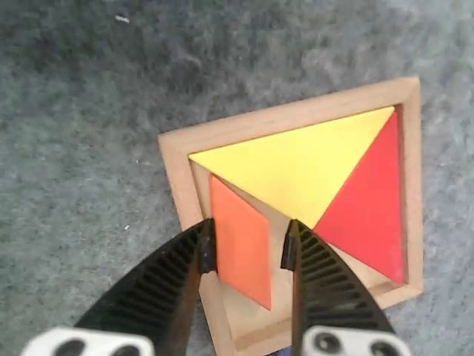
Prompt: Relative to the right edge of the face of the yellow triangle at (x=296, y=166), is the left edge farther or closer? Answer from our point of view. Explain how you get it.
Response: Normal (right, down, forward): [0.28, 0.25, -0.93]
Result: closer

